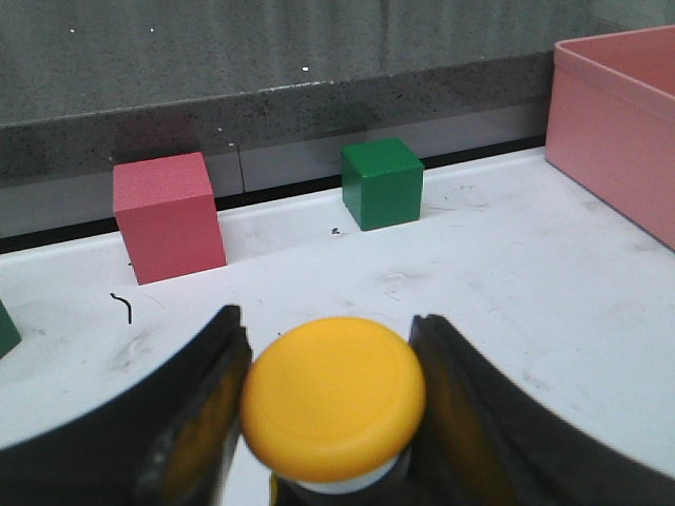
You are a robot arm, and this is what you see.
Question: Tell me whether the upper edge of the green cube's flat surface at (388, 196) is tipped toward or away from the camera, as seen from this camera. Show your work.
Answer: Normal (right, down, forward): x=0.28, y=0.60, z=-0.75
Result: toward

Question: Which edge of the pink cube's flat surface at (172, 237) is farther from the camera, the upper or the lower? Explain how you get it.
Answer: Normal (right, down, forward): x=0.33, y=0.61, z=-0.72
Result: lower

